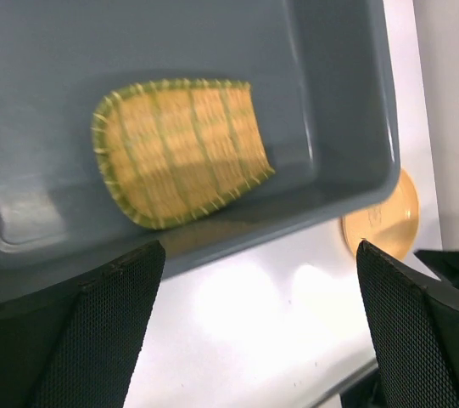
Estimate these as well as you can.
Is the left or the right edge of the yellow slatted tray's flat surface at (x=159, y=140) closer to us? left
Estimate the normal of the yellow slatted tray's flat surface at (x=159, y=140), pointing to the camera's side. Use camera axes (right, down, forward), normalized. (0.45, 0.01, -0.89)
